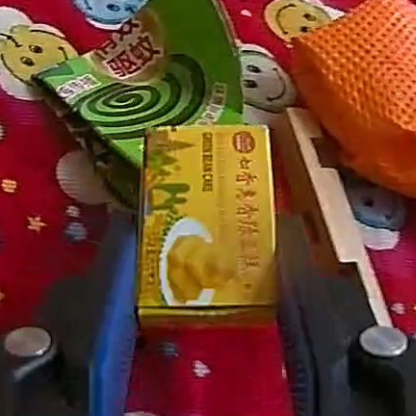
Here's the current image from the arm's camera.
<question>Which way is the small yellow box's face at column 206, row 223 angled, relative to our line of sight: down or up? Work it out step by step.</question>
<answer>Normal (right, down, forward): [0.04, -0.45, -0.89]
Result: Up</answer>
